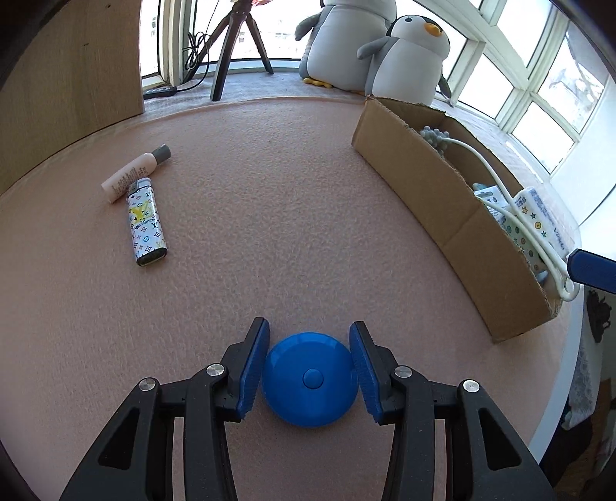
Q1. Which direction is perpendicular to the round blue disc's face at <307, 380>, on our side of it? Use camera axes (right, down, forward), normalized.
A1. x=0.15, y=-0.49, z=-0.86

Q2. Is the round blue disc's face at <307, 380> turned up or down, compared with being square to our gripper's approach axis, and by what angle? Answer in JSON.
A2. {"direction": "up", "degrees": 42}

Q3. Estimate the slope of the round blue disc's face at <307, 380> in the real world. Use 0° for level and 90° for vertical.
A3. 5°.

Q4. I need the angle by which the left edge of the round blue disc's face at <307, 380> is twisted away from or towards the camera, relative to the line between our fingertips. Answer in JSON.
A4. {"direction": "towards", "degrees": 8}

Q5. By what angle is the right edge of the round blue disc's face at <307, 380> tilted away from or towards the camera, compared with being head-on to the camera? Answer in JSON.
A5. {"direction": "away", "degrees": 8}

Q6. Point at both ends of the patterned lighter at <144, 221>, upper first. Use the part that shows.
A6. <139, 178> and <152, 263>

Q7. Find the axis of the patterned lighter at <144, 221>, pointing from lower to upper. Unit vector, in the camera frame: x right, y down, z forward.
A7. x=-0.52, y=-0.76, z=0.39

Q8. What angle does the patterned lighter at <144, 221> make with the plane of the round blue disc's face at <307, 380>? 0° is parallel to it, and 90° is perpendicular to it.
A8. 3°.

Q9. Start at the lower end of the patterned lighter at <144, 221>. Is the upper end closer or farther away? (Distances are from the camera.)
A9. Farther away.

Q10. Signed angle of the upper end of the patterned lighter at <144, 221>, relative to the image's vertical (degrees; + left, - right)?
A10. 8

